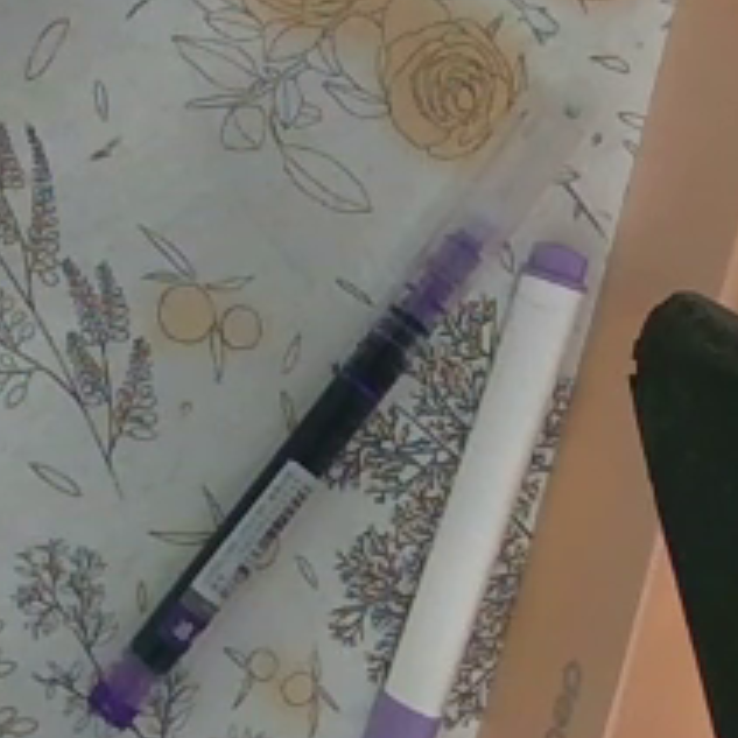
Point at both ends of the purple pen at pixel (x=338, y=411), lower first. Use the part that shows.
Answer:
(x=106, y=722) and (x=561, y=112)
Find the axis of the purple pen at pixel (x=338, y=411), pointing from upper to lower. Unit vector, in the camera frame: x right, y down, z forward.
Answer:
[-0.60, 0.80, -0.07]
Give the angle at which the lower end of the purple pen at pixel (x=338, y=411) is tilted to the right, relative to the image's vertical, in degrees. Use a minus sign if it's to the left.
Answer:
-37
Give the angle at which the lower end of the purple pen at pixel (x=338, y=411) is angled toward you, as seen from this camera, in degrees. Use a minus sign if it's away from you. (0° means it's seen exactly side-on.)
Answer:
2
